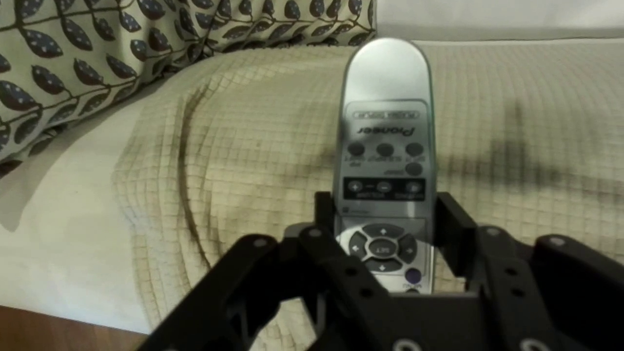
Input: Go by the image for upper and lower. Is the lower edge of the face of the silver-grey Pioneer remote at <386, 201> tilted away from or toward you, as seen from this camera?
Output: away from me
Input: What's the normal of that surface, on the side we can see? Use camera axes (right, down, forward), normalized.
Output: (-0.12, 0.17, -0.98)
